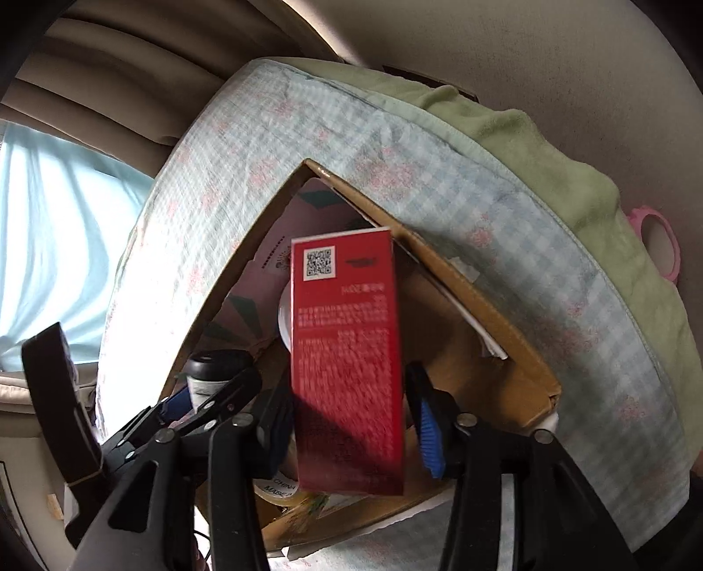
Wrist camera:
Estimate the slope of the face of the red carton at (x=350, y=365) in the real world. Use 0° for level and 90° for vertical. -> 20°.
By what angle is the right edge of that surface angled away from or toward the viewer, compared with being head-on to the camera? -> 7° toward the viewer.
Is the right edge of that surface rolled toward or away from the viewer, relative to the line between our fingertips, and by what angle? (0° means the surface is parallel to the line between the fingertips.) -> 7° toward the viewer.
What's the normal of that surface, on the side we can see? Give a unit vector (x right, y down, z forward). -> [-0.12, -0.17, -0.98]
